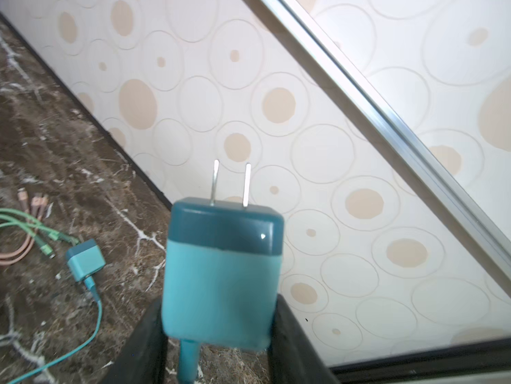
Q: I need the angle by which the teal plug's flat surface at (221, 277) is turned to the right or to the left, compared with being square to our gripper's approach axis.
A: To the left by 4 deg.
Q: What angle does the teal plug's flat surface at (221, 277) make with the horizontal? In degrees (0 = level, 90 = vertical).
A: 58 deg.
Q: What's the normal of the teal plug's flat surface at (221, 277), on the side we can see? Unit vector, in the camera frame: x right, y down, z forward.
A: x=0.12, y=0.05, z=-0.99
